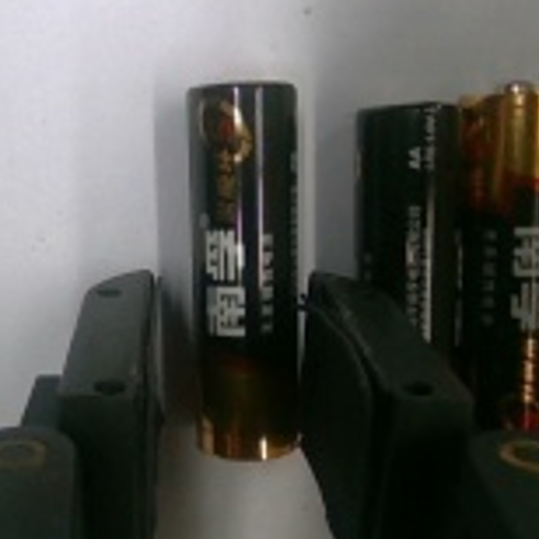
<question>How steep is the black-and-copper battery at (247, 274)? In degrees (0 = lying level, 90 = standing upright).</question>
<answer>1 deg</answer>
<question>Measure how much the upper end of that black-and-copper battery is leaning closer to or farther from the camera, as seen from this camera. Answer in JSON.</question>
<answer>{"direction": "closer", "degrees": 10}</answer>
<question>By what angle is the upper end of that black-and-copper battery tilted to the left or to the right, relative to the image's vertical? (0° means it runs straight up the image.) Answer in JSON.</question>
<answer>{"direction": "left", "degrees": 1}</answer>
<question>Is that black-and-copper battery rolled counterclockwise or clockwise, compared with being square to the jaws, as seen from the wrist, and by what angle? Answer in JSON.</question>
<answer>{"direction": "CCW", "degrees": 2}</answer>
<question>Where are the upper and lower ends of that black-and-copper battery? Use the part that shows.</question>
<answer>(244, 83) and (250, 460)</answer>
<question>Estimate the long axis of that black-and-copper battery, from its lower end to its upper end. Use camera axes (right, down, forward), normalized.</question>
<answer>[-0.01, -0.99, -0.16]</answer>
